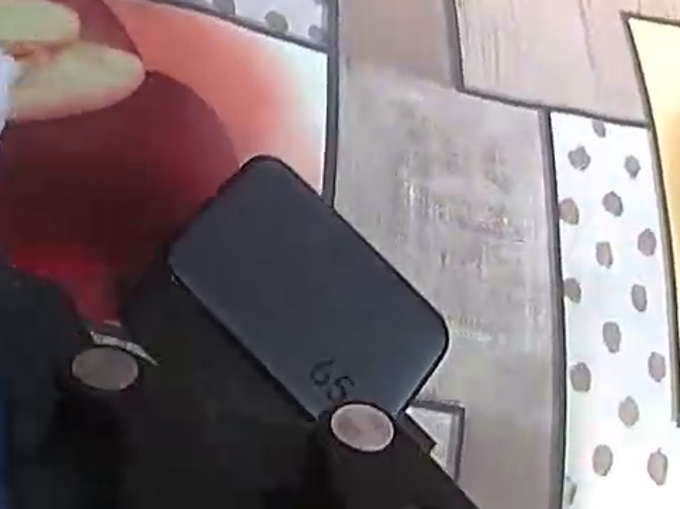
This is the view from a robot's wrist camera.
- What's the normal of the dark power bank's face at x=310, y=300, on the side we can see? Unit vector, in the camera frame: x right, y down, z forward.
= [0.43, -0.38, -0.82]
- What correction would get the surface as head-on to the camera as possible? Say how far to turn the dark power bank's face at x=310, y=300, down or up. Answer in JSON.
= {"turn": "down", "degrees": 21}
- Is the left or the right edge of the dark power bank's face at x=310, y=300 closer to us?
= The left edge
